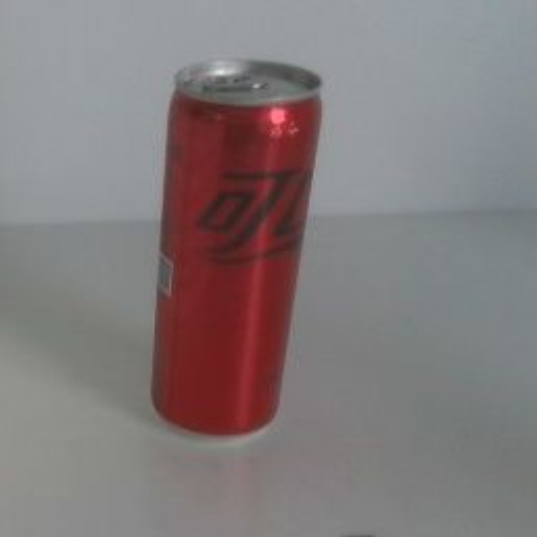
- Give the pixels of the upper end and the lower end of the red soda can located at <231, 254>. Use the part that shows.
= <250, 62> and <213, 435>
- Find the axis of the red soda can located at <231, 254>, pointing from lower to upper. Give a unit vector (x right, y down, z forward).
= (0.09, -0.89, -0.45)
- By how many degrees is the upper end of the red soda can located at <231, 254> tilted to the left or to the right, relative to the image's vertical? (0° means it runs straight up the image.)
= To the right by 6°.
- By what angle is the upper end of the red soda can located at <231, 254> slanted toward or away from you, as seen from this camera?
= Toward me by 27°.
